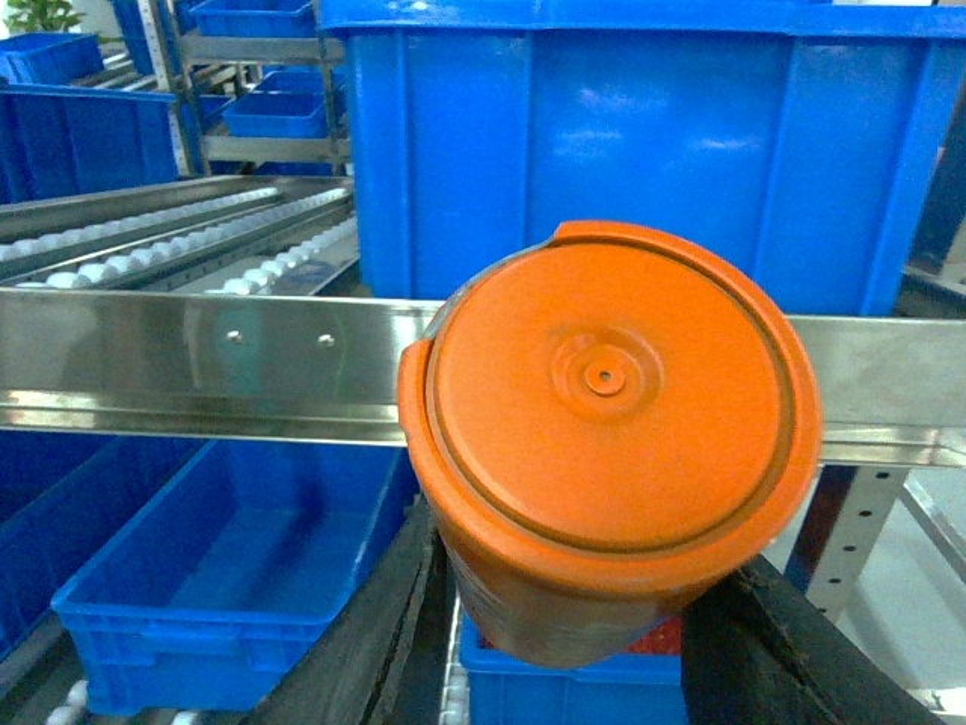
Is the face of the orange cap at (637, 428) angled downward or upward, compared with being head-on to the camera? upward
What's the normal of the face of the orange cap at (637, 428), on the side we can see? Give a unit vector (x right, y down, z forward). x=0.01, y=-0.37, z=-0.93
